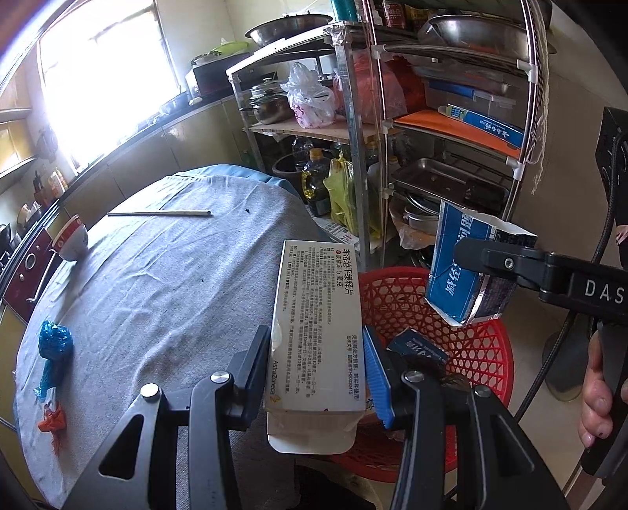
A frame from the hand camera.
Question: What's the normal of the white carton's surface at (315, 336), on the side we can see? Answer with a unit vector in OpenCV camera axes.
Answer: (0.05, -0.67, -0.74)

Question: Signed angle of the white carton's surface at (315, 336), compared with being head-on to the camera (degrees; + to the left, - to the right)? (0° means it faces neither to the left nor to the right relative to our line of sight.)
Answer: -3

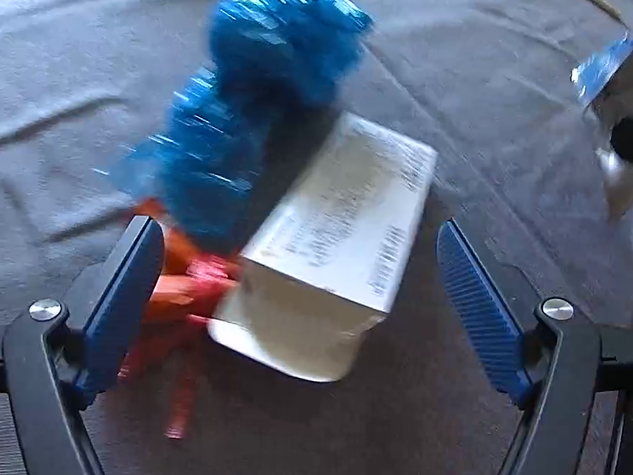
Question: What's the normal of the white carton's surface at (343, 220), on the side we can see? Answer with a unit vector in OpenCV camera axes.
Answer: (0.17, -0.60, -0.78)

